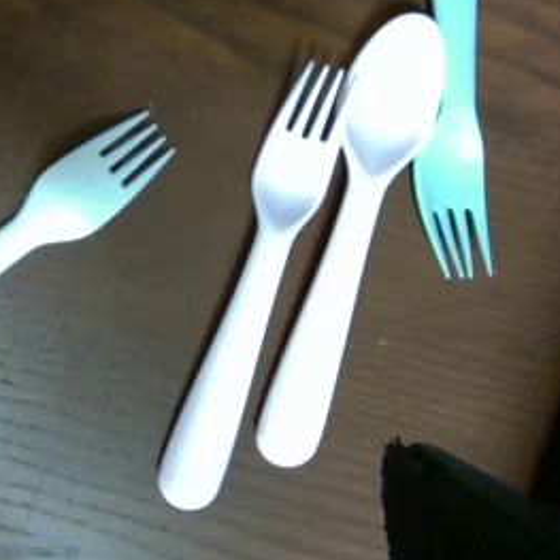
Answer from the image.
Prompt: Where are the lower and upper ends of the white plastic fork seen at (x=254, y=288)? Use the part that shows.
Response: (x=183, y=509) and (x=326, y=65)

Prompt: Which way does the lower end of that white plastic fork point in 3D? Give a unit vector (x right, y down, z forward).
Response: (-0.30, 0.95, 0.04)

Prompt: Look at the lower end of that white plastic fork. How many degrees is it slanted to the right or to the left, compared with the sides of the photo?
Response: Left by 18°.

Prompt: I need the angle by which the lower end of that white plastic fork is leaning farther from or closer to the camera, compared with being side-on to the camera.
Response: Farther by 4°.

